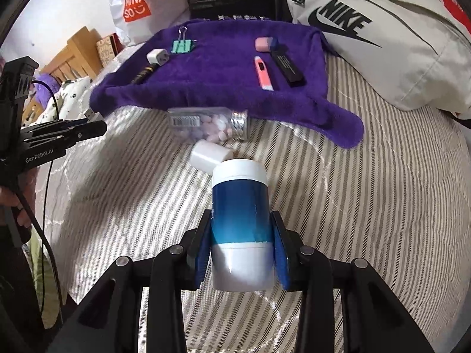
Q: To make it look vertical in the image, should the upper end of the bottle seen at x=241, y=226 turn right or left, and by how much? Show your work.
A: Ends: upper x=239, y=159; lower x=243, y=292
Result: turn it 1° right
